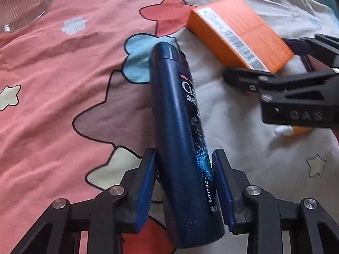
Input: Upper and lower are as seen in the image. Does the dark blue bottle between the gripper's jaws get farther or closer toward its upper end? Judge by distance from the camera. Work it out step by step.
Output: Ends: upper column 166, row 41; lower column 197, row 246
Axis, lower to upper (right, down, forward): (-0.12, -0.91, 0.40)
Result: Farther.
